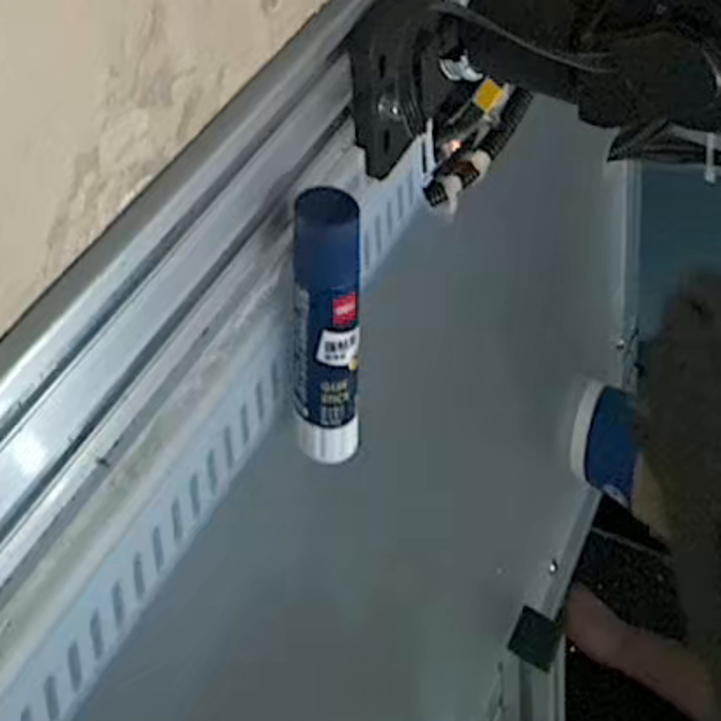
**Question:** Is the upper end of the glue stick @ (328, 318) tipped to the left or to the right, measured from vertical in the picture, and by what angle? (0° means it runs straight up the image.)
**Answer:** 0°.

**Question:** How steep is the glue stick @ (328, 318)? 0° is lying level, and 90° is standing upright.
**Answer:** 3°.

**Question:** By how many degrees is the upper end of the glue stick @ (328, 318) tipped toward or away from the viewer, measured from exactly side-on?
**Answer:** 36° toward.

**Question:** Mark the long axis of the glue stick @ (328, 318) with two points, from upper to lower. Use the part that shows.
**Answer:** (327, 186) and (329, 463)

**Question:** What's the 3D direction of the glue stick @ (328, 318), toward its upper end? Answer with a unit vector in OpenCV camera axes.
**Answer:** x=0.03, y=-0.80, z=-0.60

